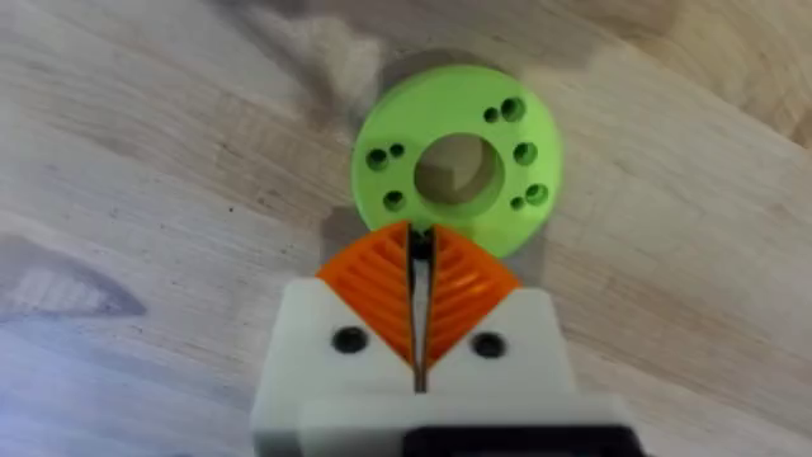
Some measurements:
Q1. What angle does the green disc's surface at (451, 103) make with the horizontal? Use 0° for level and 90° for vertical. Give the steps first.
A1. Normal (right, down, forward): x=0.07, y=0.32, z=-0.94
Up: x=0.08, y=0.34, z=-0.94
Result: 1°

